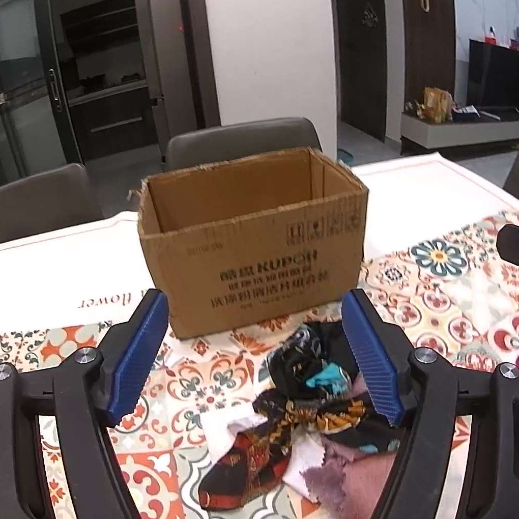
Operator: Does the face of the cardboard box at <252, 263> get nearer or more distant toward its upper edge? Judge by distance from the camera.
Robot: nearer
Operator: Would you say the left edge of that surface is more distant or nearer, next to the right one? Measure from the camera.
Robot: nearer
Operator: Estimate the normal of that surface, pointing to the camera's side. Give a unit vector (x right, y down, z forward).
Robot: [0.25, 0.60, -0.76]
